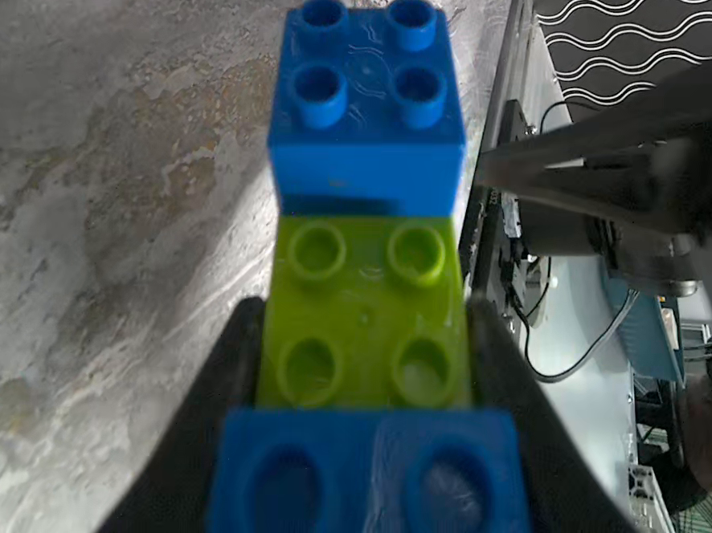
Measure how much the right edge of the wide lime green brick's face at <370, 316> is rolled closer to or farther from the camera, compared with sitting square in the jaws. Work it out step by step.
Normal (right, down, forward): (0.00, -0.46, -0.89)
Line between the fingertips: (1.00, 0.00, -0.03)
Result: 1° farther from the camera.
